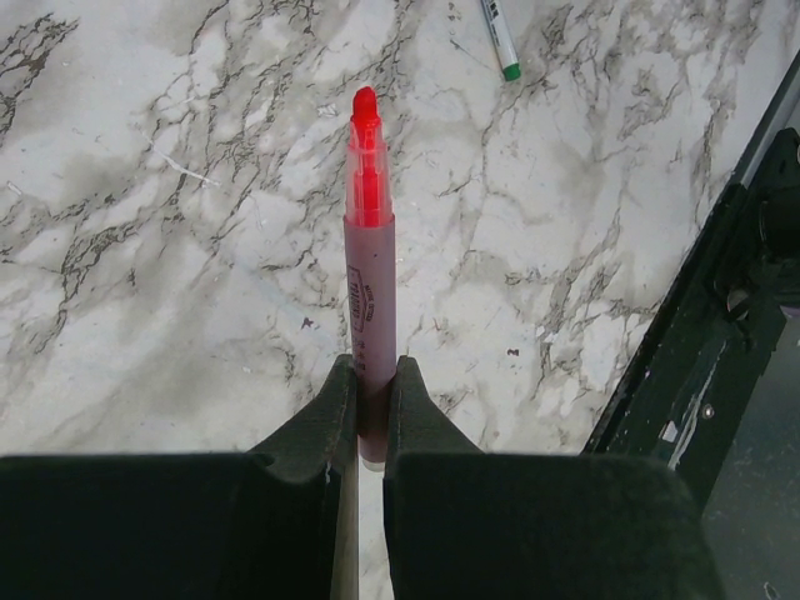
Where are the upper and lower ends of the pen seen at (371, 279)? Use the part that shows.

(367, 88) and (376, 464)

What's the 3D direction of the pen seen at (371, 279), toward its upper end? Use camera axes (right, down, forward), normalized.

[0.01, -0.86, -0.52]

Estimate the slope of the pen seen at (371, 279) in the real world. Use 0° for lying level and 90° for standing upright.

30°

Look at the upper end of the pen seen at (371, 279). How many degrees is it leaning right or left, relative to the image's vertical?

left by 1°

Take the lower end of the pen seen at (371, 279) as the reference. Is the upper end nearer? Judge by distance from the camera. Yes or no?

yes

